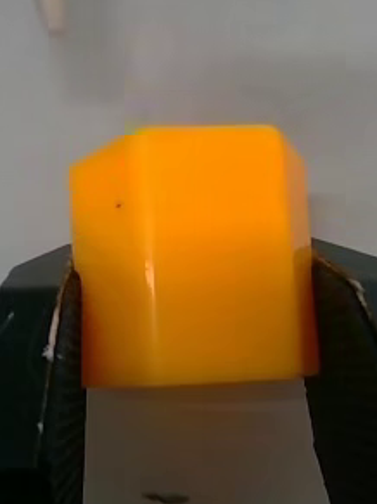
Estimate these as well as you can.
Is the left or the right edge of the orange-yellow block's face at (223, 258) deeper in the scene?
Right
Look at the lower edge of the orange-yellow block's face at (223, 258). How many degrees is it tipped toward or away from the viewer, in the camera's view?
8 degrees toward
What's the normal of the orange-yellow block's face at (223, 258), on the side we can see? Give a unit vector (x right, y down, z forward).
x=0.19, y=-0.14, z=-0.97
